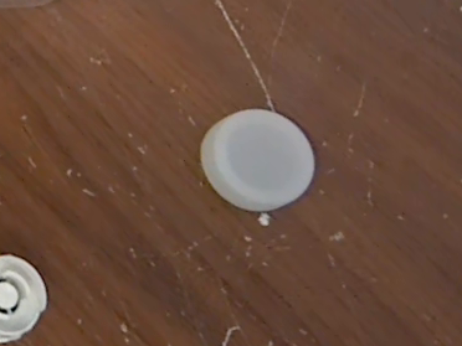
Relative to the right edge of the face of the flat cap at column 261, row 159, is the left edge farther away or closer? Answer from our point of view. Closer.
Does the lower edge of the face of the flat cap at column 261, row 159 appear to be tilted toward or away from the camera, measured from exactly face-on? Toward.
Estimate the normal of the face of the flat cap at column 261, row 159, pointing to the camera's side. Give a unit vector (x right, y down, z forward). x=0.48, y=-0.23, z=-0.85
